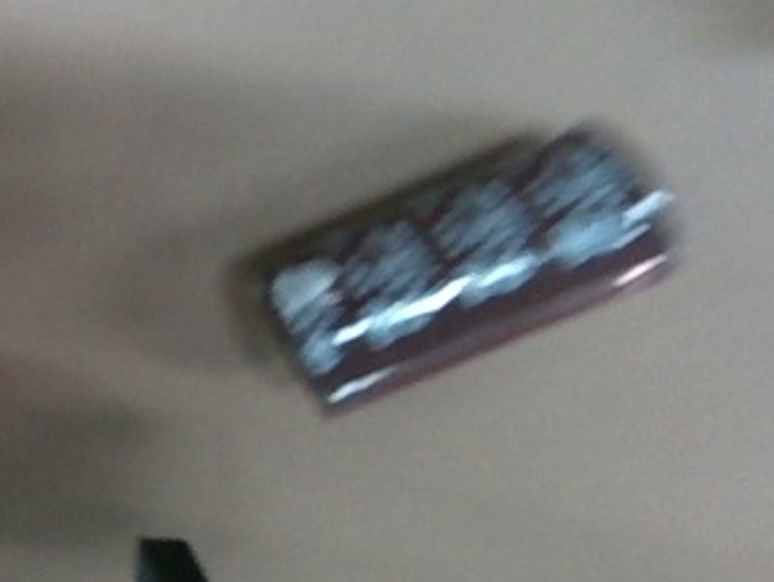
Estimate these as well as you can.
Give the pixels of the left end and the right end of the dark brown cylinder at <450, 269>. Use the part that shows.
<266, 350> and <662, 176>
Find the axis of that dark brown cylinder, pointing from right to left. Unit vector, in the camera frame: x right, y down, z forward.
(-0.89, 0.44, -0.14)
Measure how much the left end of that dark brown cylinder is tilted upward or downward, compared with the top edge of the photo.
Down by 24°.
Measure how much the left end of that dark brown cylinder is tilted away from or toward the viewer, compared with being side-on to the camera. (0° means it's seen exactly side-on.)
Toward by 11°.
